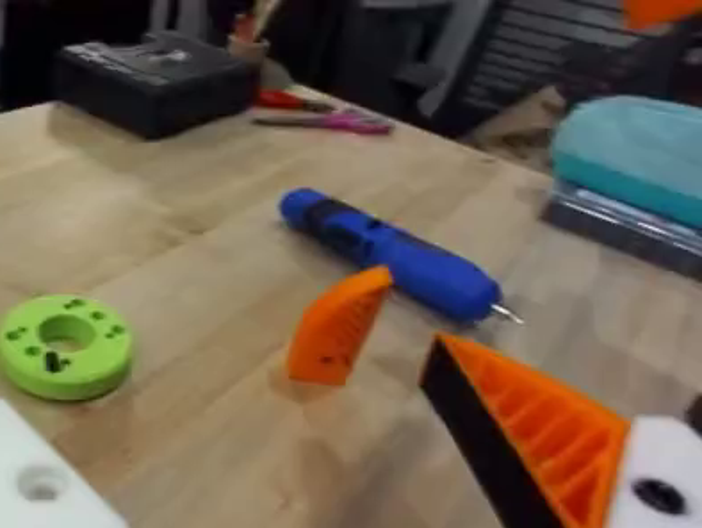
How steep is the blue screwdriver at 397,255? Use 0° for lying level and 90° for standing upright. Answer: 1°
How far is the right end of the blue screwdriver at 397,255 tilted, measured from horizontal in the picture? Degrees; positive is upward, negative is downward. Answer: -28
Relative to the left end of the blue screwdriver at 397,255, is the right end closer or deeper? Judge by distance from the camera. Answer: closer
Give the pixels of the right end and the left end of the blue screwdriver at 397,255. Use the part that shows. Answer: 522,322 and 284,195
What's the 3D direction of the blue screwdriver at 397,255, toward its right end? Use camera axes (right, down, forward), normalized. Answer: x=0.79, y=0.48, z=-0.38
